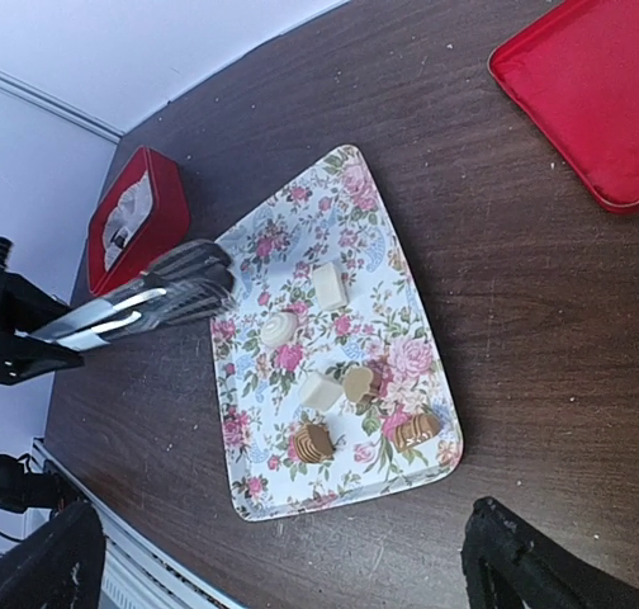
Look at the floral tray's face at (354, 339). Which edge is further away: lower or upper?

upper

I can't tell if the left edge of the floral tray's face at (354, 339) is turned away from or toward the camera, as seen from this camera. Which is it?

away

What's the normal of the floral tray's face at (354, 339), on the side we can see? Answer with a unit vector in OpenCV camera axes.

[-0.60, -0.26, -0.76]

